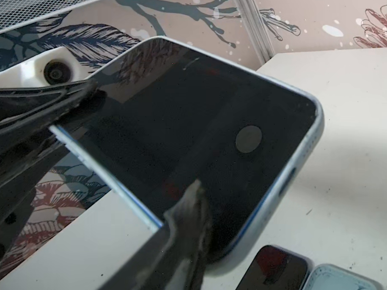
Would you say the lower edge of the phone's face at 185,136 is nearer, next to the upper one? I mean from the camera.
Yes
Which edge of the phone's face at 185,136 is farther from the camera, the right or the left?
Left
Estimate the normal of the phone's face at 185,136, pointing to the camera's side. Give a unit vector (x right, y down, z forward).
(-0.53, -0.56, -0.63)
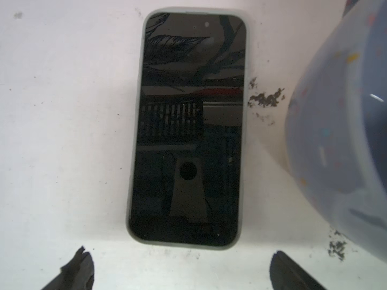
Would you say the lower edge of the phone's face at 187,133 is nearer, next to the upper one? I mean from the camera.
Yes
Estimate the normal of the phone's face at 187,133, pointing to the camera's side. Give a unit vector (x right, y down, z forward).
(0.02, -0.18, -0.98)
